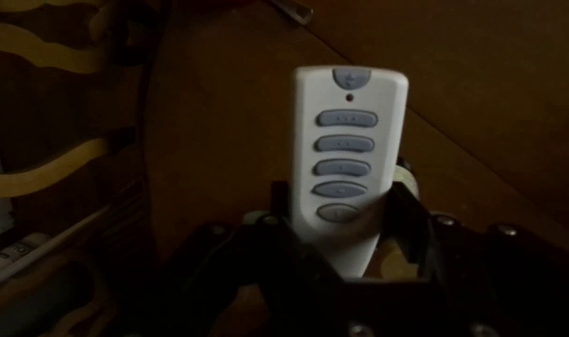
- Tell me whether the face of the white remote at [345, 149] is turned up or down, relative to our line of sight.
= Down
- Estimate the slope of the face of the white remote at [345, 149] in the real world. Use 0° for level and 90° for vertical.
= 15°
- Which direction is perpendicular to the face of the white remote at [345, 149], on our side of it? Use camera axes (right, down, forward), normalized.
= x=0.06, y=0.36, z=-0.93
